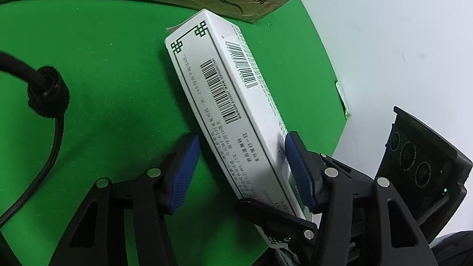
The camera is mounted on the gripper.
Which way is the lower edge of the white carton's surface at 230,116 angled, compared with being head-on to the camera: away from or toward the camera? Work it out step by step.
Normal (right, down, forward): (-0.33, 0.33, -0.89)
Result: away
